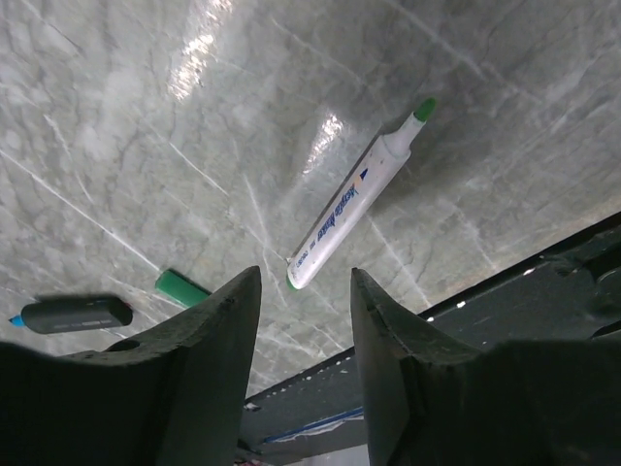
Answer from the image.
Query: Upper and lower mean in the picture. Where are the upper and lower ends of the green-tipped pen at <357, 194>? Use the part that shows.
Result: <432, 98> and <288, 283>
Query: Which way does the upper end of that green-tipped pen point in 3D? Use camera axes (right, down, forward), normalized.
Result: [0.45, -0.61, -0.65]
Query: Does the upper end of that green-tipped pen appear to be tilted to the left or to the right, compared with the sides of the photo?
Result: to the right
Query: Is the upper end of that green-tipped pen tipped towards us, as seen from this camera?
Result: yes
